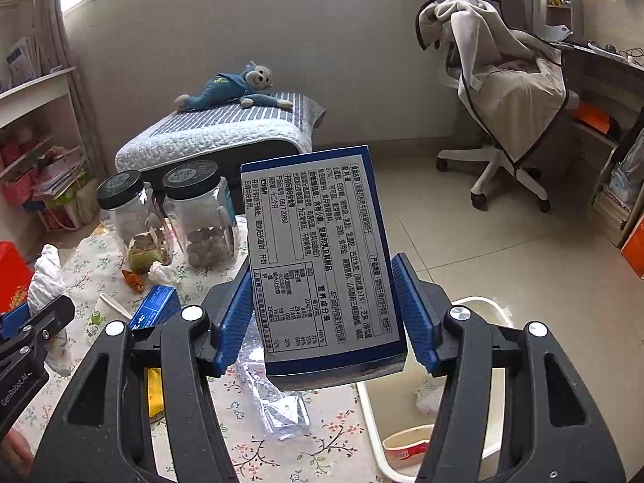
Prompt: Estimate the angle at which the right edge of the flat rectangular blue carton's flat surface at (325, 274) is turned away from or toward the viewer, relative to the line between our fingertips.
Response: 2° away

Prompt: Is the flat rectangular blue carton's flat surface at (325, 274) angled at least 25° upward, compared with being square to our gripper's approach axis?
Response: yes

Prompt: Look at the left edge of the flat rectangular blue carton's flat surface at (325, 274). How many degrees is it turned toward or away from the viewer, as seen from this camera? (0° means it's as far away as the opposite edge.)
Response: 2° toward

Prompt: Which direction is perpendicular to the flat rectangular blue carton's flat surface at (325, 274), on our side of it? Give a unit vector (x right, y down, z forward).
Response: (0.02, -0.17, -0.99)

